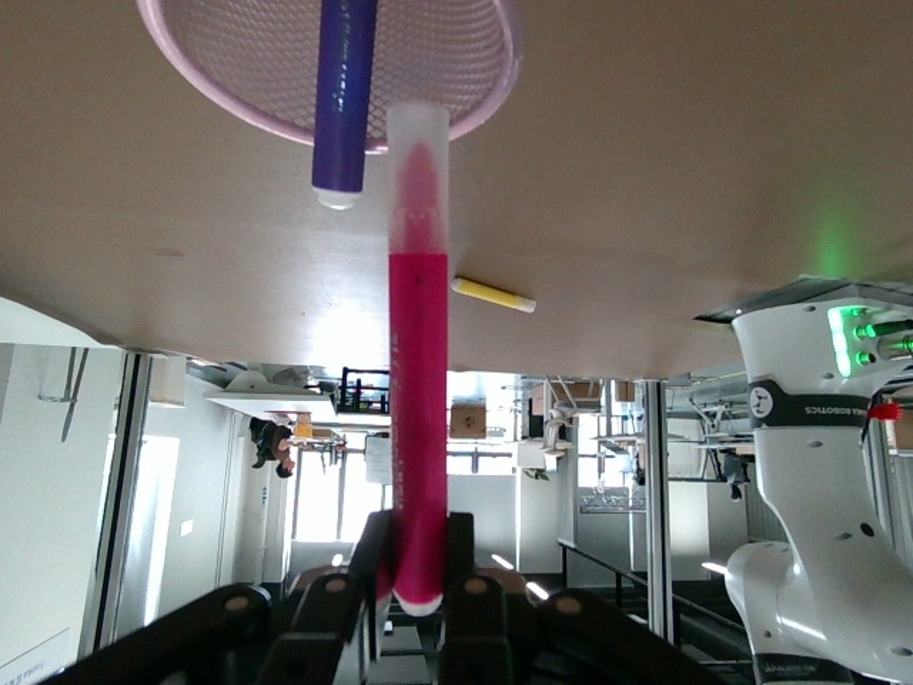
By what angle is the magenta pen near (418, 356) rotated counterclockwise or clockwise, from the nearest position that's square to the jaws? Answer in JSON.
{"direction": "clockwise", "degrees": 1}
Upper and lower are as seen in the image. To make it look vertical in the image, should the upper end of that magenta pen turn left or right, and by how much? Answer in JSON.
{"turn": "none", "degrees": 0}
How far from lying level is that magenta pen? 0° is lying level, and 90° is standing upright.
74°.
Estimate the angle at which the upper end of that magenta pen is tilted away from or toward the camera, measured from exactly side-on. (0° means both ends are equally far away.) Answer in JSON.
{"direction": "toward", "degrees": 7}
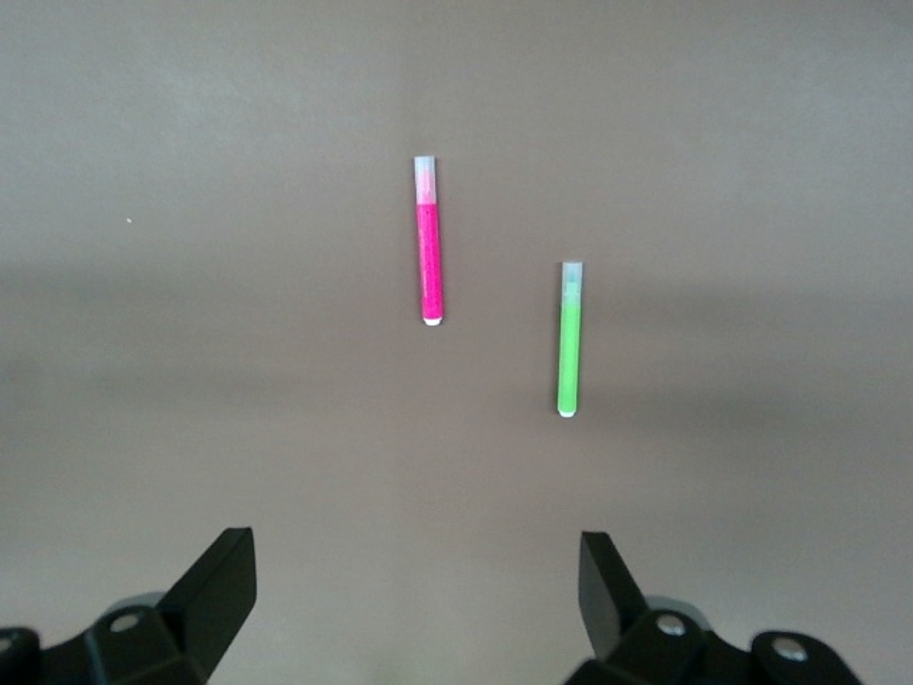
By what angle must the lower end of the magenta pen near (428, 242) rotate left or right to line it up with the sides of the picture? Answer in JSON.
{"turn": "left", "degrees": 3}
